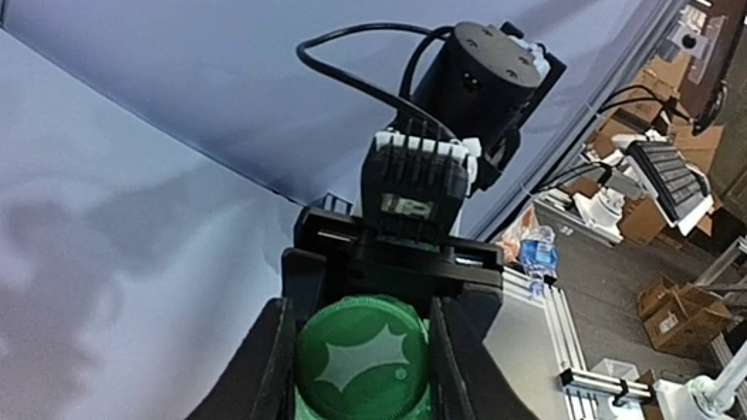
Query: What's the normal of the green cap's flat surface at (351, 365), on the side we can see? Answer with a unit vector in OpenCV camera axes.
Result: x=-0.08, y=-0.18, z=-0.98
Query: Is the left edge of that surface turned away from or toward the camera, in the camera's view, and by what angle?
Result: 7° away from the camera.
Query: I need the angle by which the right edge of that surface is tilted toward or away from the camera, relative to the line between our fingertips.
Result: 6° toward the camera.
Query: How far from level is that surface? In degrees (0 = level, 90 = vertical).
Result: 51°.
